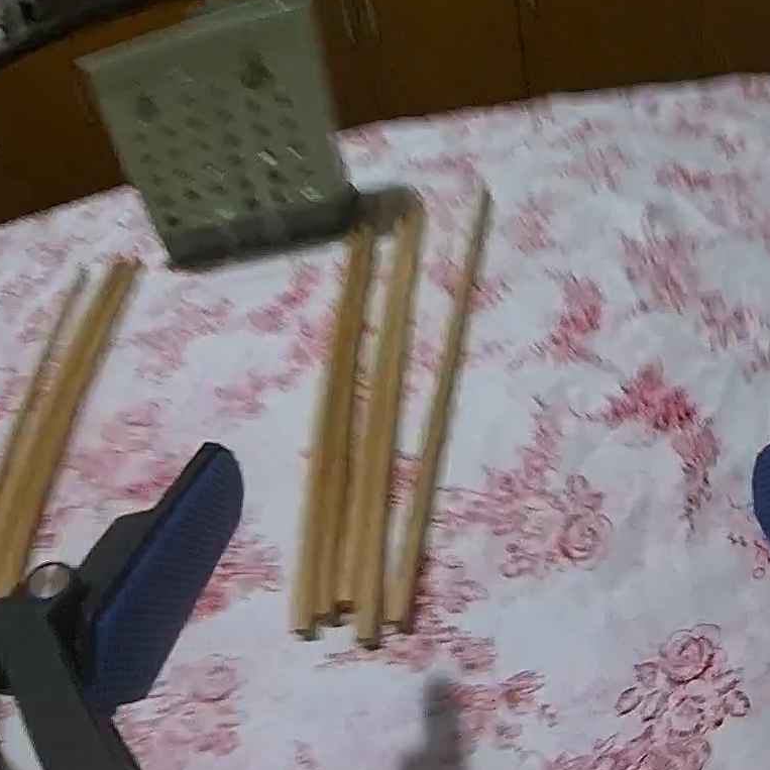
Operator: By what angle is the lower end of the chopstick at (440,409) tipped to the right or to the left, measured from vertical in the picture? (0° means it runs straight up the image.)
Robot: left by 12 degrees
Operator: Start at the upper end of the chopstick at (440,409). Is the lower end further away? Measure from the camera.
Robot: no
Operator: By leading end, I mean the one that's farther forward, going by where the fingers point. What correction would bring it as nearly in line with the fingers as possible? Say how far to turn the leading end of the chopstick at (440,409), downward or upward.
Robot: turn it down by 21 degrees
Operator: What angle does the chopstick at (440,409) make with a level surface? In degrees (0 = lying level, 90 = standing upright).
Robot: 1 degree
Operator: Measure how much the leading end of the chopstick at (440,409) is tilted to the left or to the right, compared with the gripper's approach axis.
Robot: right by 5 degrees
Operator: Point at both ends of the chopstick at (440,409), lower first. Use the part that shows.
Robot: (396,628) and (487,189)
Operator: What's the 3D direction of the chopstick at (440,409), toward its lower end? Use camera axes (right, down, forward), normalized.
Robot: (-0.22, 0.72, -0.66)
